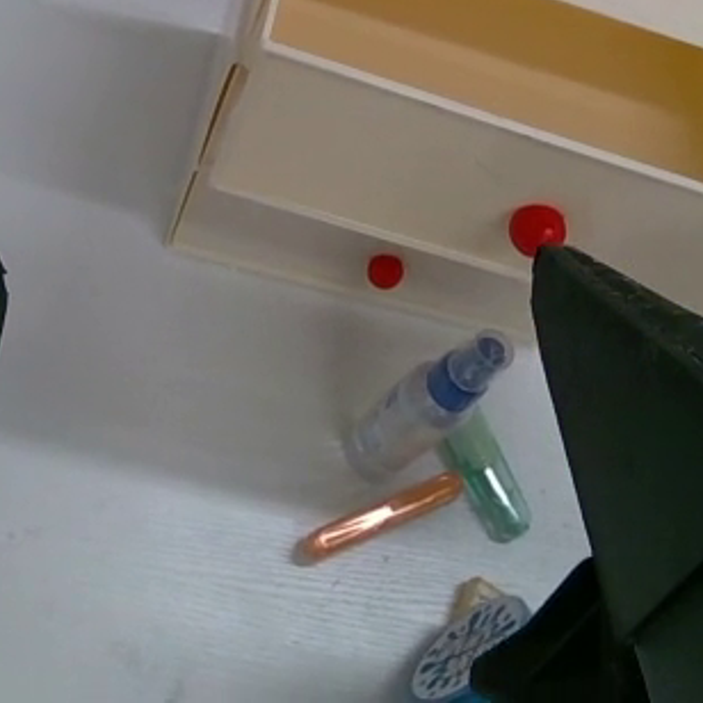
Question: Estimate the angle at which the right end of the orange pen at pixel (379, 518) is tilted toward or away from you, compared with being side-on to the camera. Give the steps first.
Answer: Ends: right (462, 482); left (295, 554)
Axis, left to right (right, down, forward): (0.90, -0.32, 0.31)
Result: 16 degrees away from me.

